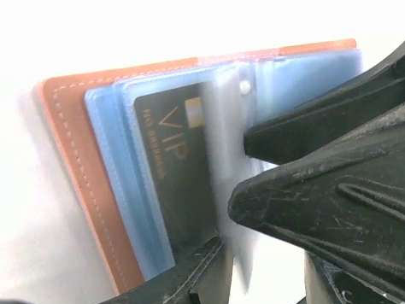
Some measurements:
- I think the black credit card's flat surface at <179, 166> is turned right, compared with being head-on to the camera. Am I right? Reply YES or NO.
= YES
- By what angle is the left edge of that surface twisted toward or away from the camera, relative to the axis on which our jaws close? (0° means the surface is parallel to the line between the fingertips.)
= toward by 45 deg
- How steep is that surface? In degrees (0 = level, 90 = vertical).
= 1 deg
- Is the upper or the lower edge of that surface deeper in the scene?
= lower
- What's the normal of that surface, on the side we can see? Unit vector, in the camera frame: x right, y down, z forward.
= [0.54, 0.18, -0.82]
